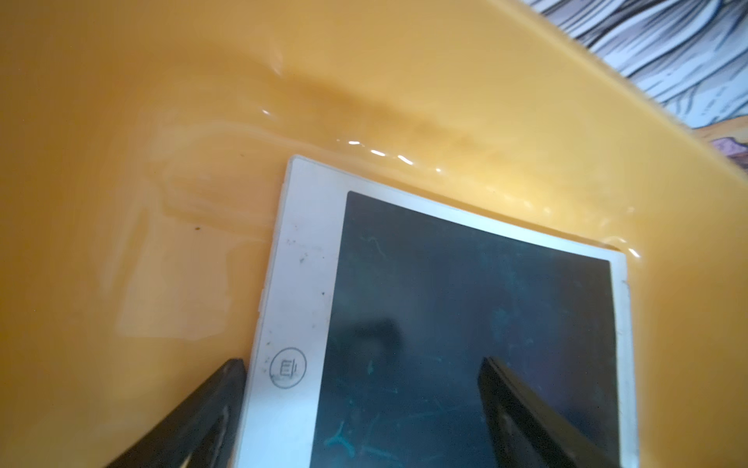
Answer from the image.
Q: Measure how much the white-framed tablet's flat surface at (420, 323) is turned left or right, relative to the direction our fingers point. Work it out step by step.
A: Normal (right, down, forward): [0.40, -0.07, -0.91]
Fingers: [-0.03, -0.47, 0.88]
Result: 26 degrees right
